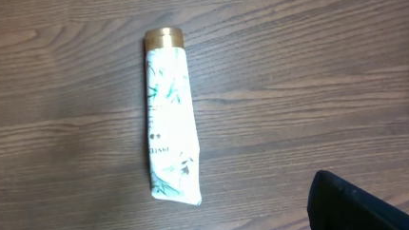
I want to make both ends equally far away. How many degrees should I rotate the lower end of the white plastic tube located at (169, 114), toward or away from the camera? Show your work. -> Ends: lower (177, 206); upper (161, 28)
Axis, upper to lower (right, down, forward): [0.09, 1.00, -0.02]
Result: Turn it away from the camera by 2 degrees.
